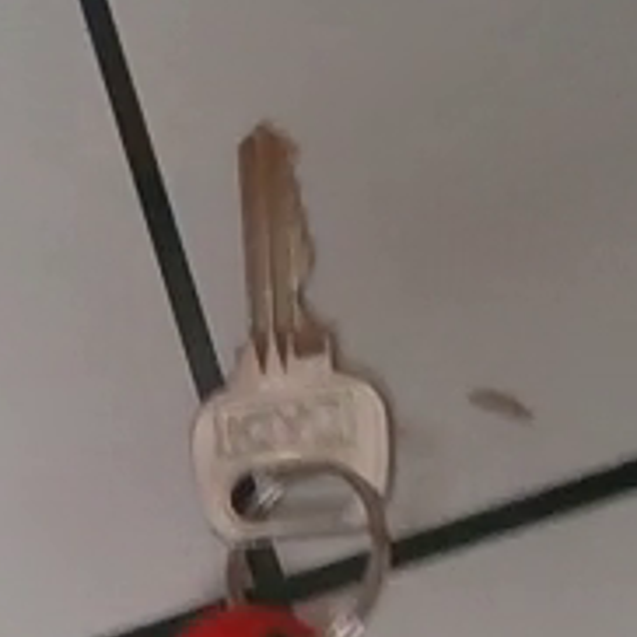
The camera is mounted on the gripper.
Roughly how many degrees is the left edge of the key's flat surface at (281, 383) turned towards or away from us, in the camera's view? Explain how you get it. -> Normal (right, down, forward): x=-0.30, y=-0.22, z=-0.93
Result: away by 19 degrees
